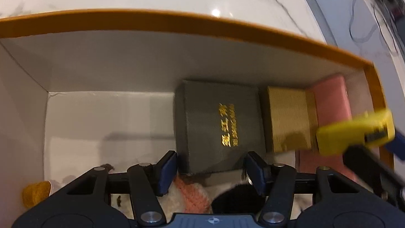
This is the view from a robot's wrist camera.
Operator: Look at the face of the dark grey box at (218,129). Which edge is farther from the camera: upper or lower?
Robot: the upper edge
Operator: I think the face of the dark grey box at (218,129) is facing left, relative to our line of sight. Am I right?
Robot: no
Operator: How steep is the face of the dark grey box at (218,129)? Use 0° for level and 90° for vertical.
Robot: 2°
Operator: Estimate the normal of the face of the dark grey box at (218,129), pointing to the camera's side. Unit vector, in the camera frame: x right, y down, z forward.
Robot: x=0.32, y=-0.25, z=-0.91
